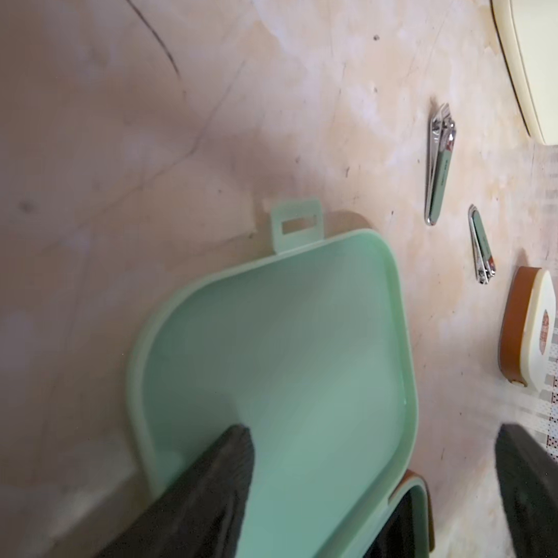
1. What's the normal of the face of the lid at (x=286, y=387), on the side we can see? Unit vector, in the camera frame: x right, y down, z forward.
[0.61, 0.08, -0.79]
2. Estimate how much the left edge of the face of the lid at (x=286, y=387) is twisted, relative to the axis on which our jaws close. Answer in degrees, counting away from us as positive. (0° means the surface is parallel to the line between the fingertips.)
-52
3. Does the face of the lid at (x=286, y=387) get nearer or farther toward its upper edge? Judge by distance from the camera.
nearer
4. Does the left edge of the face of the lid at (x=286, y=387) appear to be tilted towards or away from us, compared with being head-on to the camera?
towards
